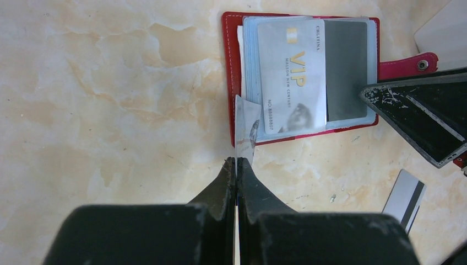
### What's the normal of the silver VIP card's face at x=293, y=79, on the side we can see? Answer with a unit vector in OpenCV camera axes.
(0.26, 0.15, -0.95)

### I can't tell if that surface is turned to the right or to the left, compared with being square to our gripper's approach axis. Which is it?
right

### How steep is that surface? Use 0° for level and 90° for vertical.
5 degrees

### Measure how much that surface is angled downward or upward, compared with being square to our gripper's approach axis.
up by 41 degrees

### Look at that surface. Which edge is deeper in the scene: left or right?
right

